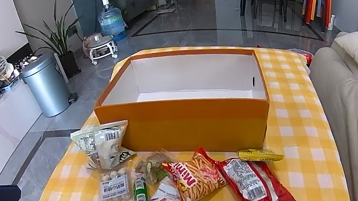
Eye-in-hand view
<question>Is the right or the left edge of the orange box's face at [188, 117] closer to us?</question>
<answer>Right.</answer>
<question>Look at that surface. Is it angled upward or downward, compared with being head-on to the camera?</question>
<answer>Down.</answer>
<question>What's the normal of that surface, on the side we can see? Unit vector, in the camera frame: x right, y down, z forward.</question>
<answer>(-0.15, 0.56, -0.82)</answer>
